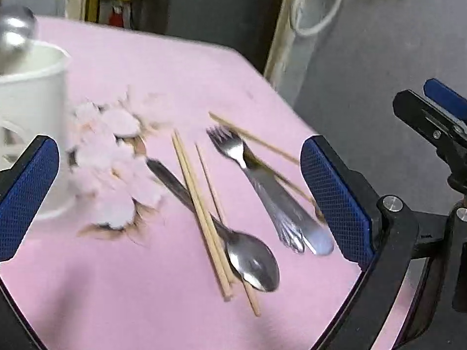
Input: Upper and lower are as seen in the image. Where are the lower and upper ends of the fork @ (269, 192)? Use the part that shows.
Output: (321, 259) and (216, 122)
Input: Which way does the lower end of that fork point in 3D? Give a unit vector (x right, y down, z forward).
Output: [0.49, 0.71, -0.50]
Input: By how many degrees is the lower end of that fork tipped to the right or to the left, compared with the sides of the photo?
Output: 38 degrees to the right.
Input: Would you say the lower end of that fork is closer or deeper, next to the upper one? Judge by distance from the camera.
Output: Closer.
